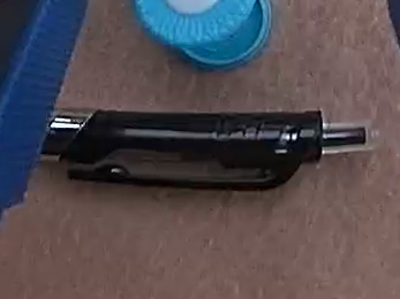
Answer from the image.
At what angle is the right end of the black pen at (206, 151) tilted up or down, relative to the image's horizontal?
3 deg up
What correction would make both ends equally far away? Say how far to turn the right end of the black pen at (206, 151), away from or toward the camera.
turn it 3 deg away from the camera
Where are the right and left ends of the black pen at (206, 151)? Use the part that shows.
(369, 136) and (42, 151)
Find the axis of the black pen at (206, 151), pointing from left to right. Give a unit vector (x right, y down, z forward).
(1.00, -0.05, -0.06)
